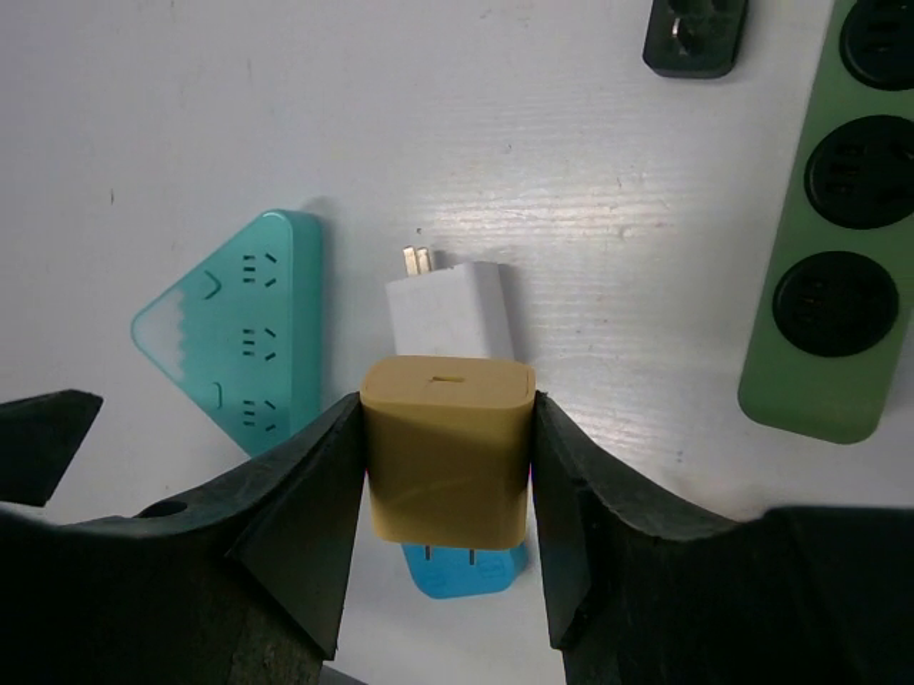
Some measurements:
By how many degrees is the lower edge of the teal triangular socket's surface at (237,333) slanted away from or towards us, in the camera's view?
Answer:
away from us by 7 degrees
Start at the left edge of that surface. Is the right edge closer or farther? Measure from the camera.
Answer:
closer
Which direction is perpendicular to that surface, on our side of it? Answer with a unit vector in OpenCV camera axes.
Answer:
x=-0.30, y=0.12, z=-0.95
